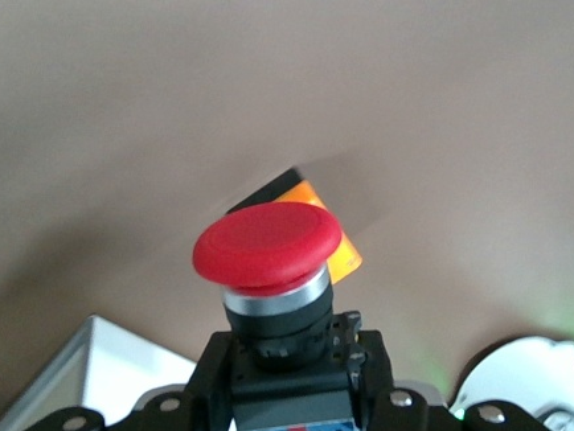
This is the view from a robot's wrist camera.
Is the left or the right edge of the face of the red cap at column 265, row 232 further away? left
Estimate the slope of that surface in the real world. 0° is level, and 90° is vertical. 88 degrees
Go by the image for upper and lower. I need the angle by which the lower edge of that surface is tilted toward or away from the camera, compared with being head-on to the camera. toward by 59 degrees
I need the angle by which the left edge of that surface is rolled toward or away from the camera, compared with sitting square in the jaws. away by 2 degrees
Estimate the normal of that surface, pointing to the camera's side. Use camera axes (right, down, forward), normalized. x=-0.09, y=-0.87, z=-0.49
